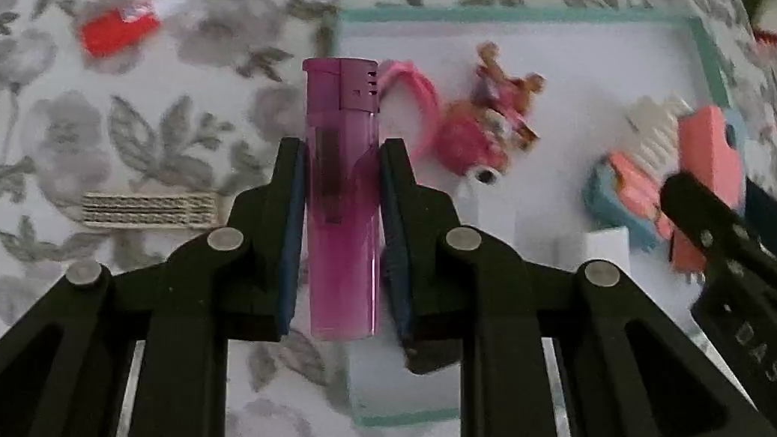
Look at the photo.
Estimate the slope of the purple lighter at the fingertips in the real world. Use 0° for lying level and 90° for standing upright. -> 21°
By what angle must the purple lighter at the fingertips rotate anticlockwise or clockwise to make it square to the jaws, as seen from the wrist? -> turn it 3° clockwise
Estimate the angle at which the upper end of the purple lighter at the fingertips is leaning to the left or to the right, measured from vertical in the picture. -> 2° left
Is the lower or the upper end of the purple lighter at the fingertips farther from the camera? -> lower
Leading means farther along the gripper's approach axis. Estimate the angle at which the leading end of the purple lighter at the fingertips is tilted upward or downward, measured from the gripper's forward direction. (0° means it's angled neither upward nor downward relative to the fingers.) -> 68° up
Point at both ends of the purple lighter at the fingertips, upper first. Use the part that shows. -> x=338, y=57 and x=348, y=339
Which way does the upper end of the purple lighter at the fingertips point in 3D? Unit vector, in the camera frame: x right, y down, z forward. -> [-0.03, -0.96, -0.29]
